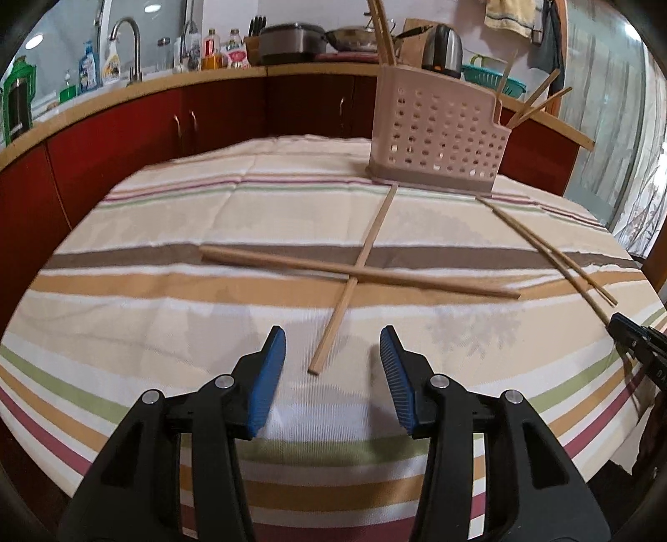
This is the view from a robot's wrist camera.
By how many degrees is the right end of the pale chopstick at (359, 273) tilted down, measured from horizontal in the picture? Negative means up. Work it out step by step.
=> Ends: right (519, 296); left (199, 249)
Result: 8
